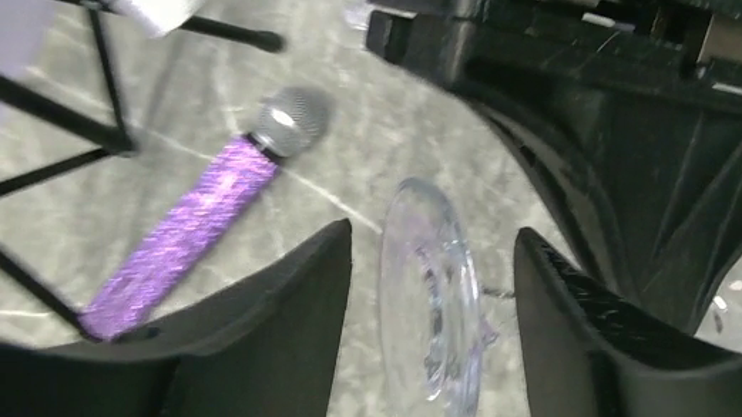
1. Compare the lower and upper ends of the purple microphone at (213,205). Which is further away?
lower
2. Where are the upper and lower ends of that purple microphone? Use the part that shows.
(313,91) and (97,338)
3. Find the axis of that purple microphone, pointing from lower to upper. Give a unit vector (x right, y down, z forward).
(0.65, -0.75, -0.12)
